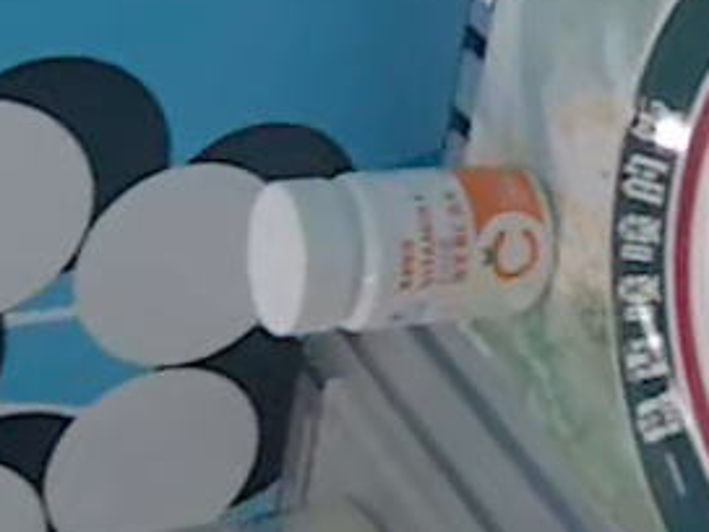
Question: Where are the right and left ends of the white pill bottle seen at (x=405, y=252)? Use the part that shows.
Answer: (x=558, y=233) and (x=246, y=271)

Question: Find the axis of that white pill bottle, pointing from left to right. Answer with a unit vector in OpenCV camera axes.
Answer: [0.93, -0.10, 0.36]

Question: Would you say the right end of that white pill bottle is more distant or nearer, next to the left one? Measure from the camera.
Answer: More distant.

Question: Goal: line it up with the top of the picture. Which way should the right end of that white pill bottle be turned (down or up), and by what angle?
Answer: Turn it 7° down.

